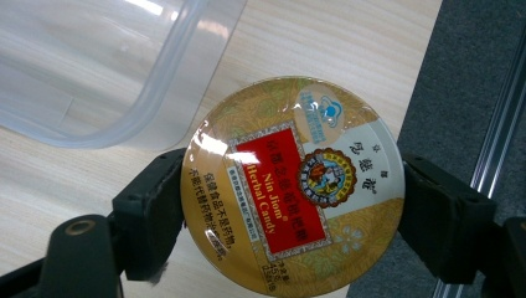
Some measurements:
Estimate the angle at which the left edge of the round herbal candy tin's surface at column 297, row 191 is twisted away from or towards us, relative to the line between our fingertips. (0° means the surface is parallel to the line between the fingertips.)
1 deg away from us
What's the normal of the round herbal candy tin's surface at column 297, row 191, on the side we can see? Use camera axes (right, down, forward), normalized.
(-0.01, -0.02, -1.00)
